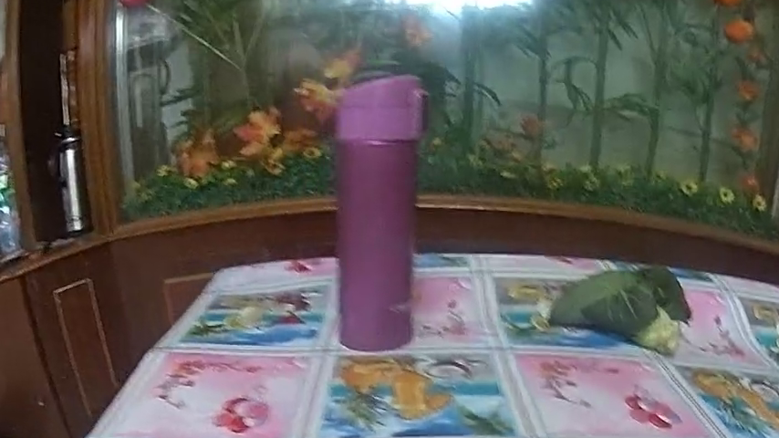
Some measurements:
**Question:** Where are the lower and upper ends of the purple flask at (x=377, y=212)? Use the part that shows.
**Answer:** (x=378, y=350) and (x=379, y=75)

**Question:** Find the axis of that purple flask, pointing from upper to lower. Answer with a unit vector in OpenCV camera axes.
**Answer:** (0.00, 0.98, 0.19)

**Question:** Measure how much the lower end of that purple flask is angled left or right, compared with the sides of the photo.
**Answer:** 0 deg.

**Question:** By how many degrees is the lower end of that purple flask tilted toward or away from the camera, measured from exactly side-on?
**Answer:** 11 deg away.

